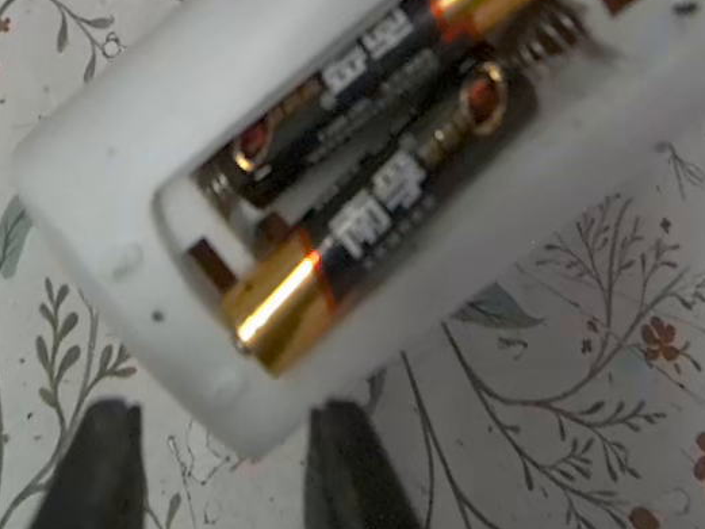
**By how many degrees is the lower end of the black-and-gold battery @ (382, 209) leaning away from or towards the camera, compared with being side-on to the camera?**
0 degrees

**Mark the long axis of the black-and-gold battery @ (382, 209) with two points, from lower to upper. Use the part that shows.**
(243, 352) and (517, 69)

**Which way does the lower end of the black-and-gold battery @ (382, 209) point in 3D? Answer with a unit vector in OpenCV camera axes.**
(-0.73, 0.68, 0.06)

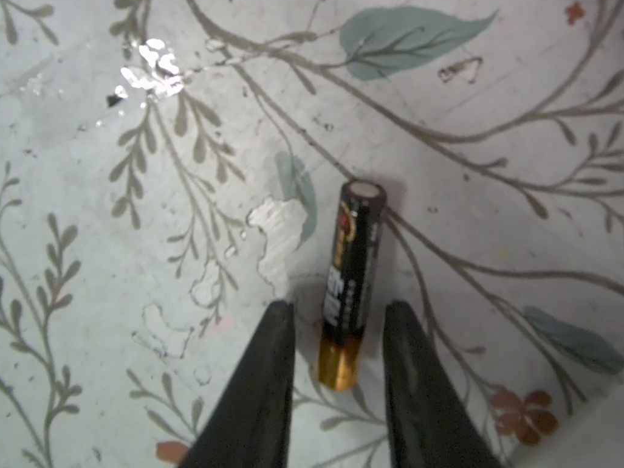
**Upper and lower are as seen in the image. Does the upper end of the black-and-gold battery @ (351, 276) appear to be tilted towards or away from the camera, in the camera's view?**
Towards

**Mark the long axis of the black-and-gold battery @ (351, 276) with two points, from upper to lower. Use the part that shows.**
(366, 180) and (333, 389)

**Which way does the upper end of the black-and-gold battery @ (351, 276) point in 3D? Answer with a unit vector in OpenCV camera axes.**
(0.13, -0.87, -0.47)

